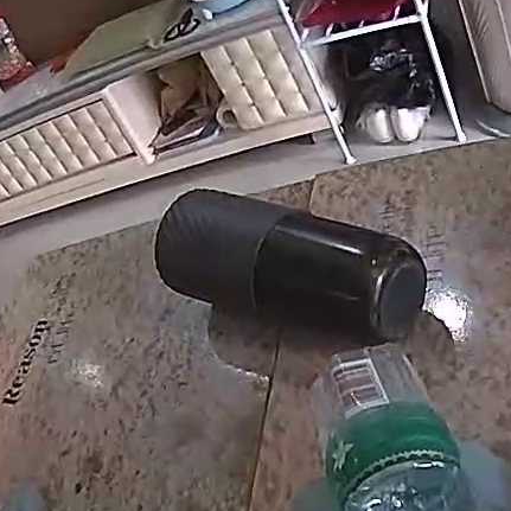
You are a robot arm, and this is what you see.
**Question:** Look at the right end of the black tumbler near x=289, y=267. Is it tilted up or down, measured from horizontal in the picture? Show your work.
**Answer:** Ends: right x=421, y=304; left x=157, y=232
Result: Down.

